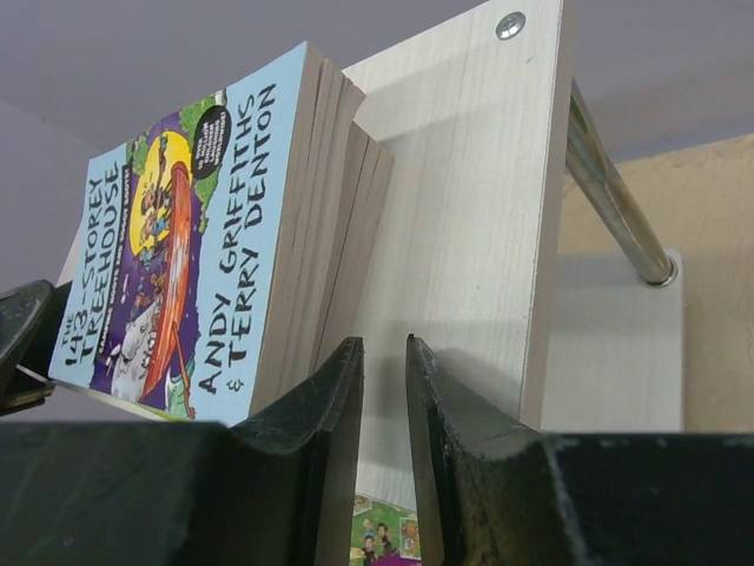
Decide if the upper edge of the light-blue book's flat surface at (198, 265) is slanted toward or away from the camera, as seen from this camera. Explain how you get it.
Normal (right, down, forward): (-0.65, -0.19, -0.73)
Result: Away from the camera

